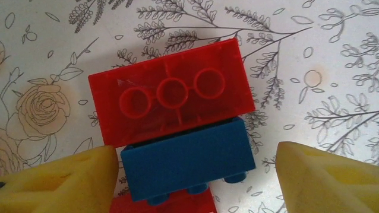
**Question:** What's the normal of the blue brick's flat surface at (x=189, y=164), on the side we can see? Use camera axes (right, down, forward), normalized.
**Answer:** x=0.01, y=0.10, z=-0.99

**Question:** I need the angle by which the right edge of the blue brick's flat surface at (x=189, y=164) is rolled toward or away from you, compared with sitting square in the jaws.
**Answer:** Away by 2 deg.

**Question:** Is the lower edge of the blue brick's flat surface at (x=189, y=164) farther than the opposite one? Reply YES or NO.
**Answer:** YES

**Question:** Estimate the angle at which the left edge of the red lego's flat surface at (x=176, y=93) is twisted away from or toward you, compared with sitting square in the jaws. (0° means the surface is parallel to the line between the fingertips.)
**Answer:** Toward by 2 deg.

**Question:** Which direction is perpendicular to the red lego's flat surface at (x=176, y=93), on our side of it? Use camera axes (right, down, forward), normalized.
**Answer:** x=0.01, y=0.12, z=-0.99

